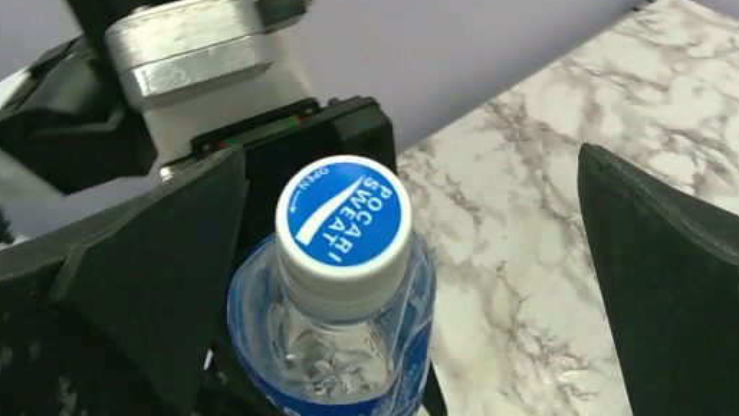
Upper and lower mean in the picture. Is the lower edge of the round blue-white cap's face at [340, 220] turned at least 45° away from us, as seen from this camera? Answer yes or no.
no

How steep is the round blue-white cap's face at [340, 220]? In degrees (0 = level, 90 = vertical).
27°

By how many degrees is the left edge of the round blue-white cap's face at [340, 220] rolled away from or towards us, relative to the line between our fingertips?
towards us by 6°

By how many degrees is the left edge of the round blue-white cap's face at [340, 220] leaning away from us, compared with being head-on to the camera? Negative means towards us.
3

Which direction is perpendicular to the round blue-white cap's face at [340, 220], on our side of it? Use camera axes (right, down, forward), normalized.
x=0.00, y=-0.39, z=-0.92

